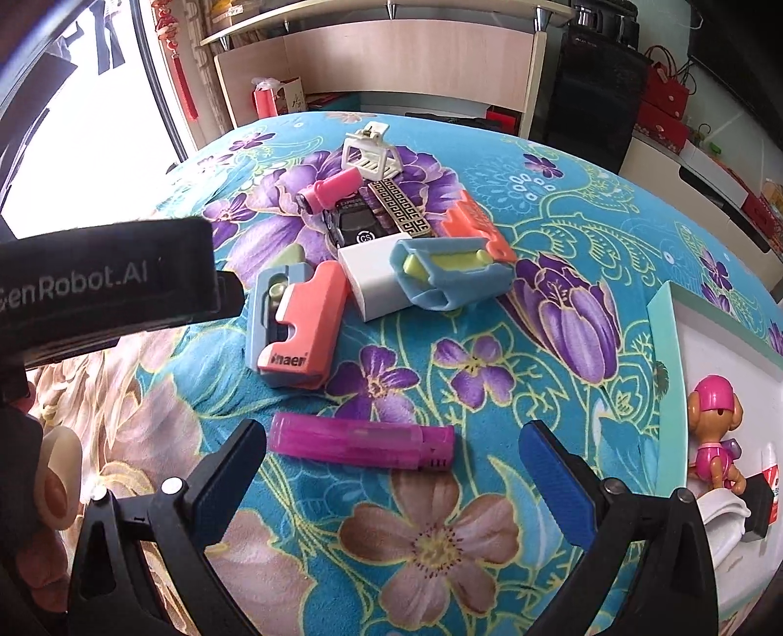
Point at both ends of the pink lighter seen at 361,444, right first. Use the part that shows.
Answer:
454,452 and 269,429
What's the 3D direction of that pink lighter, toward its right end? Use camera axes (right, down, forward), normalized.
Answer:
(0.99, 0.07, -0.08)
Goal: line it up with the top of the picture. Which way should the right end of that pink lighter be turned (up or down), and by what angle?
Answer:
Turn it 7° up
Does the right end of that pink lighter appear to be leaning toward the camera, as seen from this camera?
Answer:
Yes
